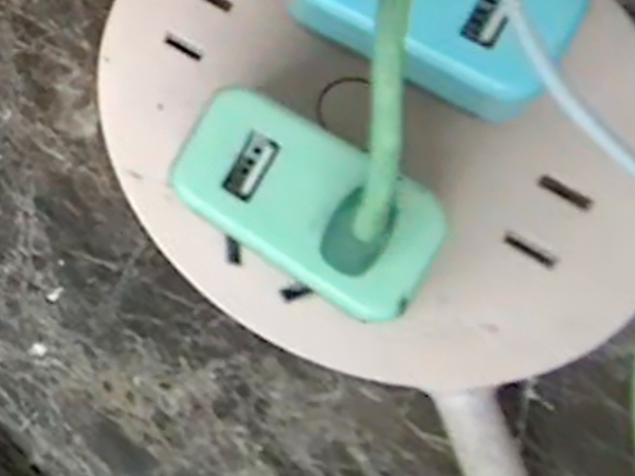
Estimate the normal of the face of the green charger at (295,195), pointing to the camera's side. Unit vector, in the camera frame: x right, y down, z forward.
(0.00, -0.04, -1.00)

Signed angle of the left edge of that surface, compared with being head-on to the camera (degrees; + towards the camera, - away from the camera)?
-1

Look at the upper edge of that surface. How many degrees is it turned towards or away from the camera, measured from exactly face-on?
Away from the camera by 4 degrees

